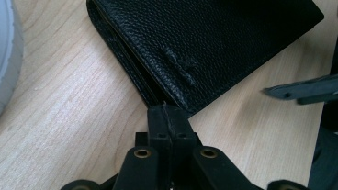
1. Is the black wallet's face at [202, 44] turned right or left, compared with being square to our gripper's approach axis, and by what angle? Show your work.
Normal (right, down, forward): (0.41, -0.31, -0.86)
Fingers: (-0.12, -0.25, 0.96)
Result: 20° right.
